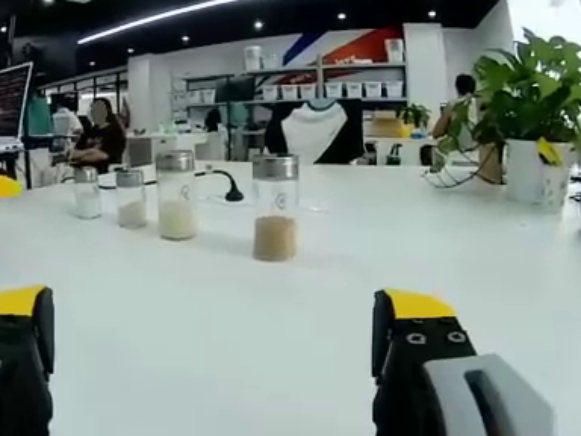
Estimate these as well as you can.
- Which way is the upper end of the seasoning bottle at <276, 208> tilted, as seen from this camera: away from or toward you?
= Toward me.
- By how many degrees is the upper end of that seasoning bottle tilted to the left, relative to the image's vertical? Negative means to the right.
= -2
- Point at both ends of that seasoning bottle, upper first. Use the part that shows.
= <277, 156> and <273, 260>
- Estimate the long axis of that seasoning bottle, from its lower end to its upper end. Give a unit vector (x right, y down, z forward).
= (0.03, -0.96, -0.29)
